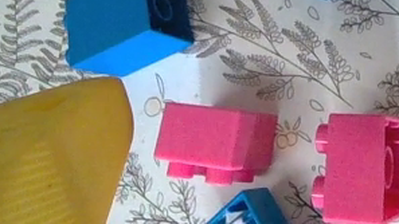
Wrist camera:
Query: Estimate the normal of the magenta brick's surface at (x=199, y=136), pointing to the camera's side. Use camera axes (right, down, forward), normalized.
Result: (-0.52, -0.14, -0.84)
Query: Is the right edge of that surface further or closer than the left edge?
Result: Closer
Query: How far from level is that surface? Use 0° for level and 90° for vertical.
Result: 3 deg
